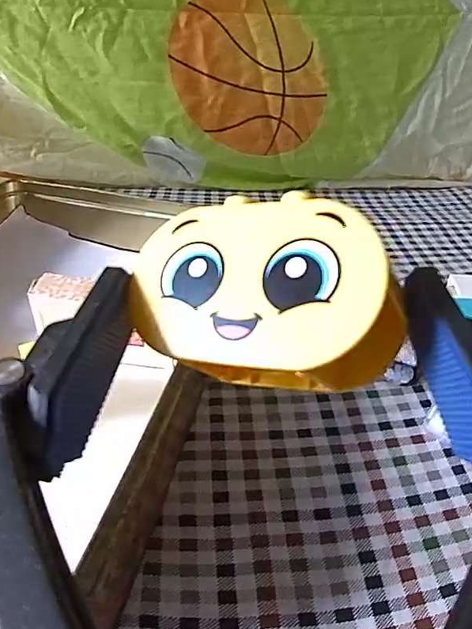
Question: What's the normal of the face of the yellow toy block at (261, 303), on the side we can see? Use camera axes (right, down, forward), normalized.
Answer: (-0.36, -0.36, -0.86)

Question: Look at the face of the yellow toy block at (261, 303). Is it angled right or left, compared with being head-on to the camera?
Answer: left

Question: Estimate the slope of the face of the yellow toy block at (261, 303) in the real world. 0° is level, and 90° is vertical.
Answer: 39 deg

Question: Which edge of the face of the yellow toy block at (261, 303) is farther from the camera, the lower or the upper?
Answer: upper

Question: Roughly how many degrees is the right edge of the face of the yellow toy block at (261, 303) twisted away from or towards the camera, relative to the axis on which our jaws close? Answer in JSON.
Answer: {"direction": "towards", "degrees": 19}

